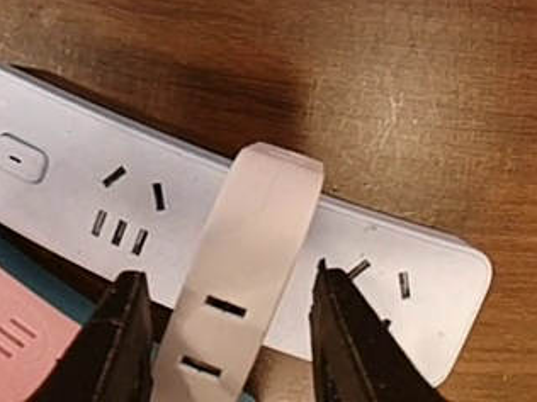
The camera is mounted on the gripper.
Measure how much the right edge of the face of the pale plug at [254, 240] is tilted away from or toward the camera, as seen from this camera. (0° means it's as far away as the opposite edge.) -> 6° away from the camera
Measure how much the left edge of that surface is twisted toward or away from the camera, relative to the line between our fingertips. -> 4° toward the camera
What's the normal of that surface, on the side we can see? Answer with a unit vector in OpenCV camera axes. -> x=0.12, y=-0.10, z=-0.99
